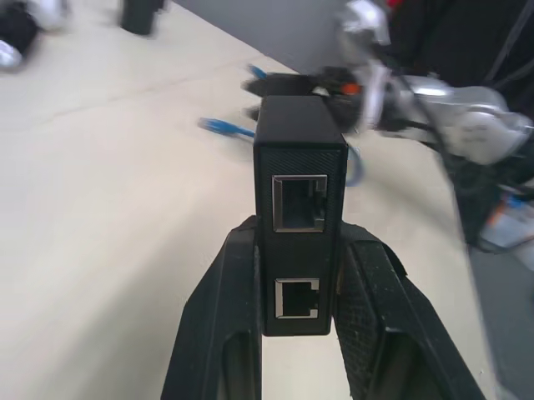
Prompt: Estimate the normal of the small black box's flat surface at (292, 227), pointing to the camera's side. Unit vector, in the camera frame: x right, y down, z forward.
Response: [-0.02, 0.32, -0.95]

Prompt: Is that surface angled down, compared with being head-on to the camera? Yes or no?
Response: Yes

